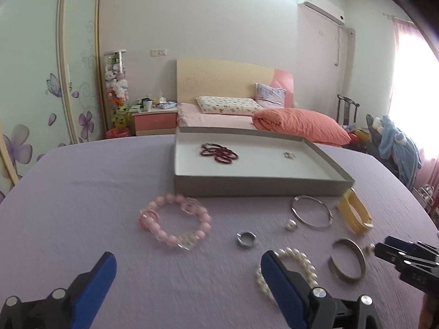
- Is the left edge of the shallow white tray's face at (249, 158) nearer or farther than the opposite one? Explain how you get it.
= Normal (right, down, forward): (0.11, -0.86, -0.50)
Result: nearer
